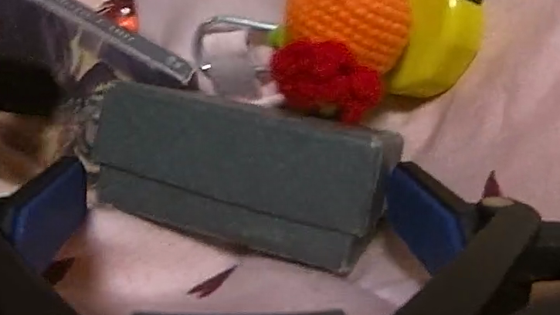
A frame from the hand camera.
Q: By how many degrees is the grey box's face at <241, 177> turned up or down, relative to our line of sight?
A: 7° down
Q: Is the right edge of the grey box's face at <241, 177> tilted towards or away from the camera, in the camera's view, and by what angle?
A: 17° towards the camera
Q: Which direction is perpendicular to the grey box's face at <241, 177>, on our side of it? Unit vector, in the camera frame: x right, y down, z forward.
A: (-0.23, 0.09, -0.97)
